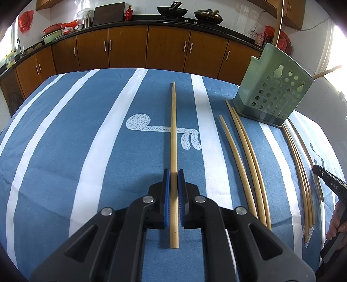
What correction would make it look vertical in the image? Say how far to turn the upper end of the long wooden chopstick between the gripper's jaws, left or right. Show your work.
Ends: upper 173,81; lower 174,248
Result: 0°.
